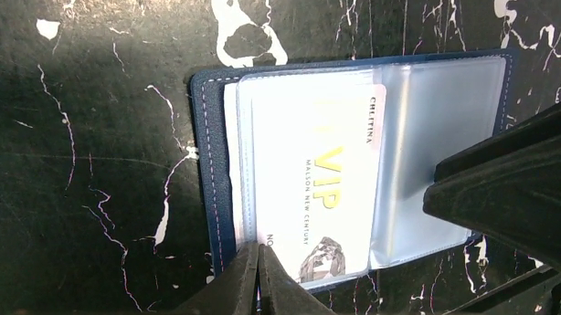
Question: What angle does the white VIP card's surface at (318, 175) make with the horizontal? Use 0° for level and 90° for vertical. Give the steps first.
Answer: Normal (right, down, forward): (0.38, 0.21, -0.90)
Up: (0.41, 0.23, -0.88)
Result: 2°

